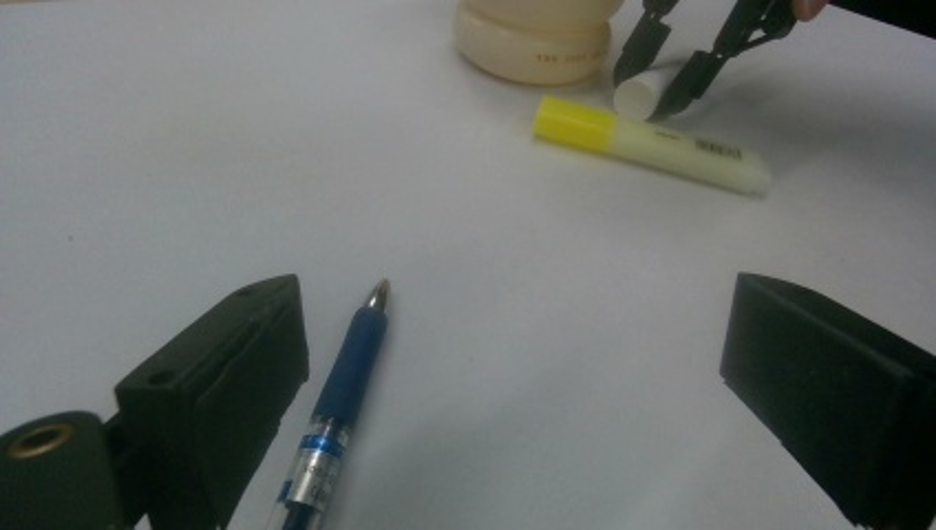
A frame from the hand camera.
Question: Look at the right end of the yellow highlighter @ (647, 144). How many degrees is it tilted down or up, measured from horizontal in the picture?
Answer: down by 16 degrees

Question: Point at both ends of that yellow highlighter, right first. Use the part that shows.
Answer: (771, 180) and (537, 113)

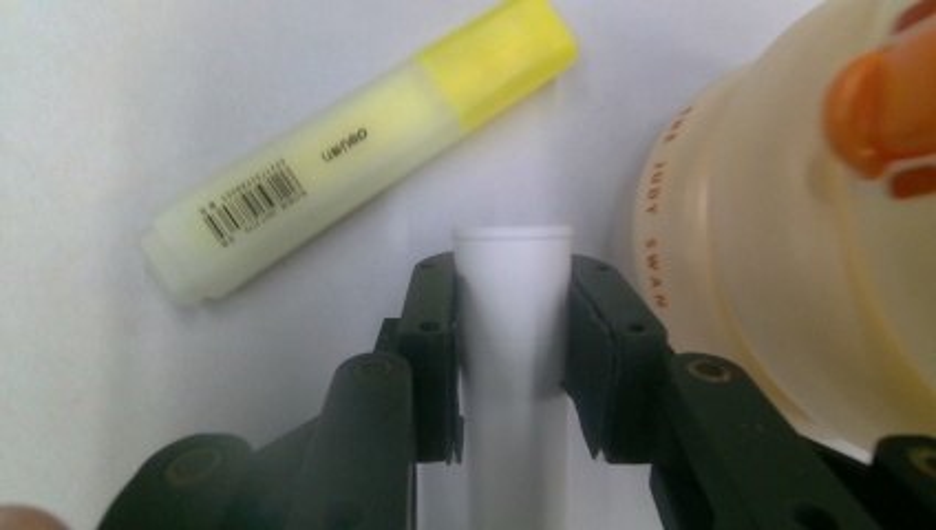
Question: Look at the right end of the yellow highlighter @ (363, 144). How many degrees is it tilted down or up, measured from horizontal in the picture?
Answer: up by 32 degrees

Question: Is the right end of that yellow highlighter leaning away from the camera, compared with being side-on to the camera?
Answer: yep

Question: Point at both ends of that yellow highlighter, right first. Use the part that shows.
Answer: (563, 18) and (154, 278)

